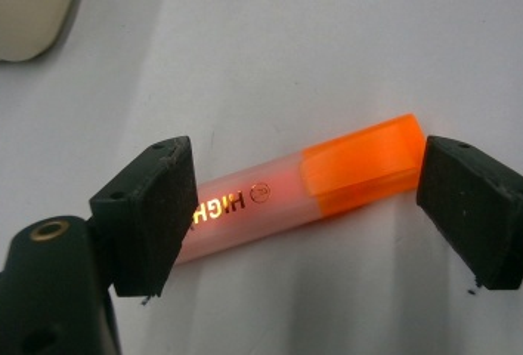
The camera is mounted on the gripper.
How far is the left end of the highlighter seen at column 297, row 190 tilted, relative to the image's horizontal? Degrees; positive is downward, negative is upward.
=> 20
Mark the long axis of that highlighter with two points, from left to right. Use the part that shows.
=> column 167, row 237 and column 427, row 144
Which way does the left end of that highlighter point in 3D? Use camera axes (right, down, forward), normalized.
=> x=-0.93, y=0.34, z=0.16
